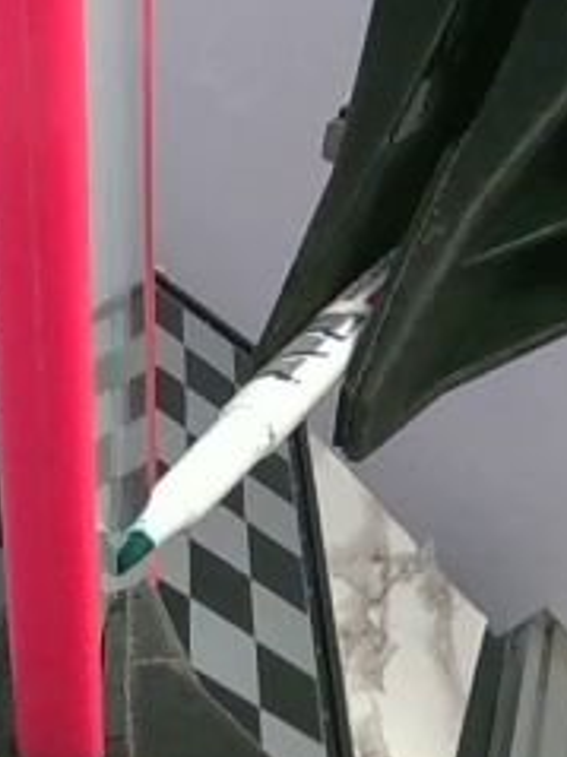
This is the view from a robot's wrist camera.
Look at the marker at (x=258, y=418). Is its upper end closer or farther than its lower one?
farther
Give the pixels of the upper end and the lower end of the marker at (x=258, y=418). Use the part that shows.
(x=402, y=262) and (x=117, y=570)
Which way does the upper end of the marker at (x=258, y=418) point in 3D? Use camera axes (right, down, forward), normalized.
x=0.50, y=-0.53, z=0.69
